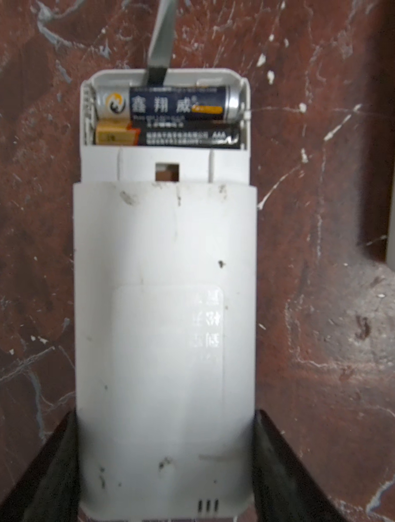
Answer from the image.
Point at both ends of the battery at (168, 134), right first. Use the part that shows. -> (241, 136) and (94, 131)
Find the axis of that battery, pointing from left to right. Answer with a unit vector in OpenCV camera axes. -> (0.99, 0.02, 0.13)
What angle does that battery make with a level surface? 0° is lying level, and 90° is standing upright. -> 16 deg
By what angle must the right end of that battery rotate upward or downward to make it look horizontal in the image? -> turn it upward by 2 deg
